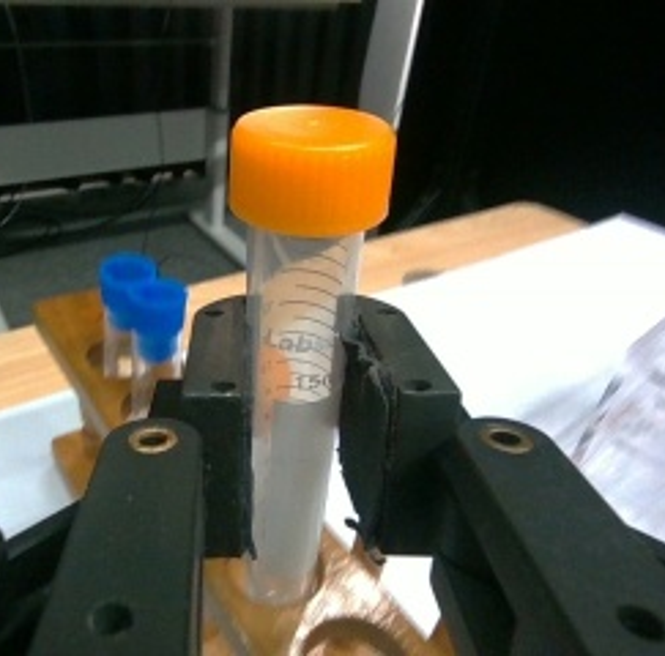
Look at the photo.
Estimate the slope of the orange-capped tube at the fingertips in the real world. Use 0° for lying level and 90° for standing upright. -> 84 degrees
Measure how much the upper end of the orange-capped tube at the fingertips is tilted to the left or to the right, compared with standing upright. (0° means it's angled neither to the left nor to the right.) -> left by 3 degrees
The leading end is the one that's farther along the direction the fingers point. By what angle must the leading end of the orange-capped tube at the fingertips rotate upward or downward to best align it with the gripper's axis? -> turn it up by 72 degrees
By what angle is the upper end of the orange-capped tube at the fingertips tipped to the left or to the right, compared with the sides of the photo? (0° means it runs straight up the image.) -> right by 3 degrees
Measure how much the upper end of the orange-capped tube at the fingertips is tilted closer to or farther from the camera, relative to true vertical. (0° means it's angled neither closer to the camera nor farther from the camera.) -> closer by 5 degrees
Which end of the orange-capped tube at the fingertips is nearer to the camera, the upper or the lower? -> upper
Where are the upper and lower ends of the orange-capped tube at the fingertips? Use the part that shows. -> (309, 107) and (284, 604)
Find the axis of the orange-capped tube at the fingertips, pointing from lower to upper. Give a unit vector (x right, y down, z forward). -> x=0.07, y=-0.81, z=-0.58
